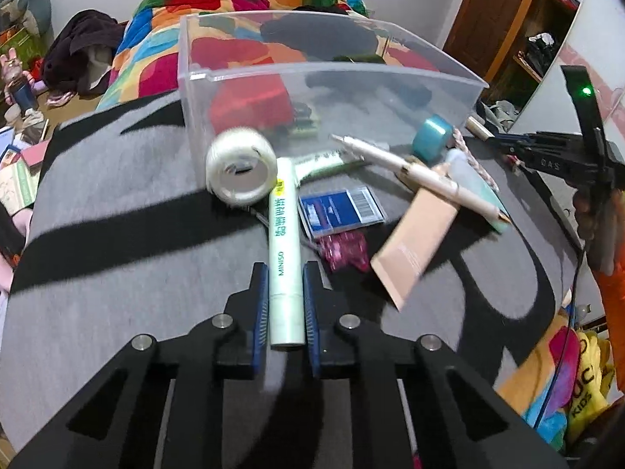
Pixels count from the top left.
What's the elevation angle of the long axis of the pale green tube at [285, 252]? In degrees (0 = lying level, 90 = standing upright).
3 deg.
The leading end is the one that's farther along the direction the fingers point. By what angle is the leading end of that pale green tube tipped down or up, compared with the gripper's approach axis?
Up by 34 deg.
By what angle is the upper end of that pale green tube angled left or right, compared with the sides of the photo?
Left by 2 deg.
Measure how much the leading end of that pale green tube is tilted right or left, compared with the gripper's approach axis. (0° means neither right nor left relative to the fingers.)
Left by 2 deg.
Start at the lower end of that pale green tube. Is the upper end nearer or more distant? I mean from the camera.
More distant.
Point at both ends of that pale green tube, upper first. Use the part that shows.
[282, 157] and [288, 346]
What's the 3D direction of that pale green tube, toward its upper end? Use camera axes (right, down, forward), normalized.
x=-0.09, y=-0.82, z=0.56
